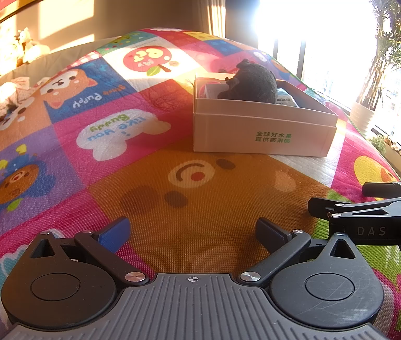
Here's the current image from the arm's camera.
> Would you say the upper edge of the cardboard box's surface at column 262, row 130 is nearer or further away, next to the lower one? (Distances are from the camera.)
Nearer
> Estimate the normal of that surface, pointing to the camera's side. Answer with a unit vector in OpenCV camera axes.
x=0.03, y=0.51, z=-0.86
